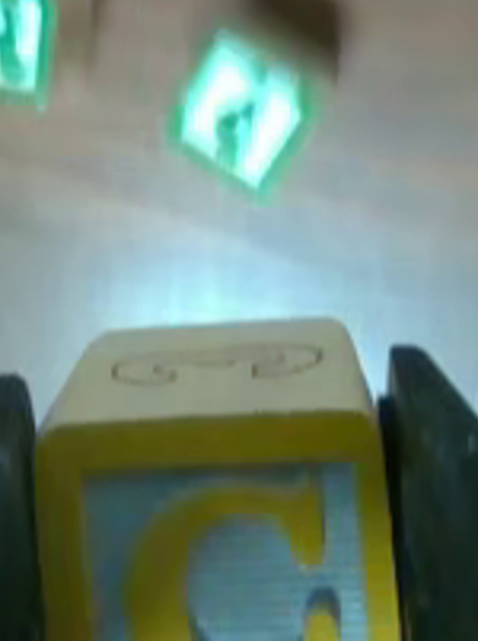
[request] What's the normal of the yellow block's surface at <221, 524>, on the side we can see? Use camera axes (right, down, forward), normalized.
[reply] [-0.01, 0.25, -0.97]
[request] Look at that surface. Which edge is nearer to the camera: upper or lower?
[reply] upper
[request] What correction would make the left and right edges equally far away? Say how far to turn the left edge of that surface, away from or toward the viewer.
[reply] turn it 2 deg toward the viewer
